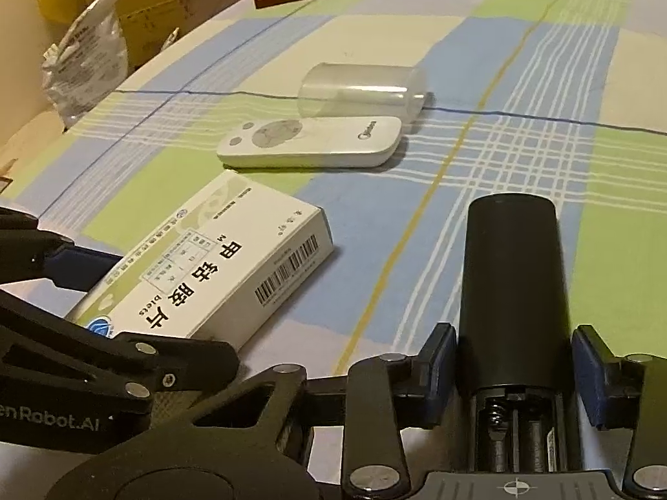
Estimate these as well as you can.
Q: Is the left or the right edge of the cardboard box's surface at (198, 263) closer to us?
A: Right
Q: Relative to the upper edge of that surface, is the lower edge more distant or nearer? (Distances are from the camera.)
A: Nearer
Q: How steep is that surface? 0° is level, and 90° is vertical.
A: 1 deg
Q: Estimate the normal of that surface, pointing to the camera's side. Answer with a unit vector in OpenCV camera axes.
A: [-0.24, -0.68, -0.69]
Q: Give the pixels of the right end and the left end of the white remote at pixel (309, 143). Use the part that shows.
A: (402, 142) and (216, 147)
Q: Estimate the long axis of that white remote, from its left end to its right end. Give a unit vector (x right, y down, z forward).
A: [0.92, 0.04, -0.39]
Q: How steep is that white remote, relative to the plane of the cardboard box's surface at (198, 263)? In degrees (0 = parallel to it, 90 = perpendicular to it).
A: 1 deg
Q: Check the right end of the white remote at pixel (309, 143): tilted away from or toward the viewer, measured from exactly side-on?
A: Toward
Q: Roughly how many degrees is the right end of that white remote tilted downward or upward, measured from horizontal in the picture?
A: Up by 2 deg
